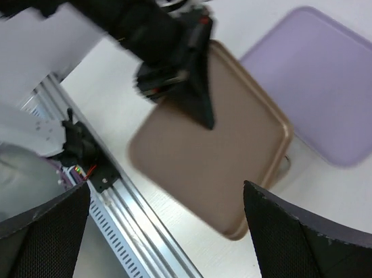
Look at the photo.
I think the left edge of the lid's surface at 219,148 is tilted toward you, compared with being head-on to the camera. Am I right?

yes

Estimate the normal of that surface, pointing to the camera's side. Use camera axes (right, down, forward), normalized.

(0.51, -0.02, -0.86)

